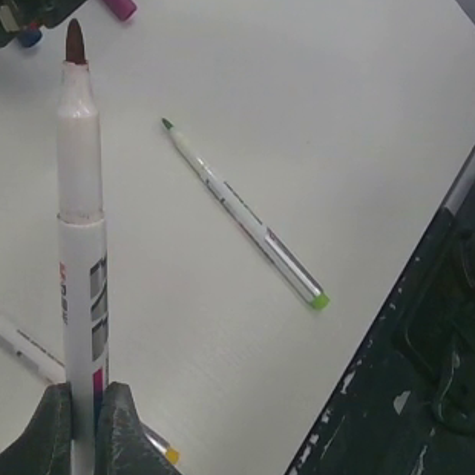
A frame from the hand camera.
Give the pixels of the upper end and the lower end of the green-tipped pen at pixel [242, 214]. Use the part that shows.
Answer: [160, 122] and [324, 307]
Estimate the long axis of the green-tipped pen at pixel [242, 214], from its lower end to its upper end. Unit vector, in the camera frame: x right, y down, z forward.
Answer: x=-0.65, y=-0.74, z=-0.14
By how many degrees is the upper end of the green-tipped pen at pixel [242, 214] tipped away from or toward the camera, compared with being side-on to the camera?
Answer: toward by 7°
